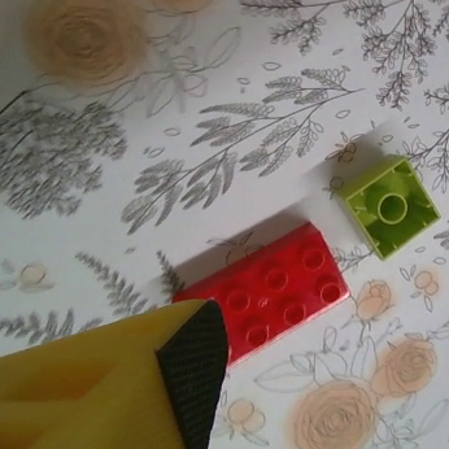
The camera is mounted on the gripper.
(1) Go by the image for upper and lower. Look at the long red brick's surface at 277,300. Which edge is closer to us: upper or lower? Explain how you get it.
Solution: Normal (right, down, forward): [0.08, 0.16, -0.98]
Result: the upper edge
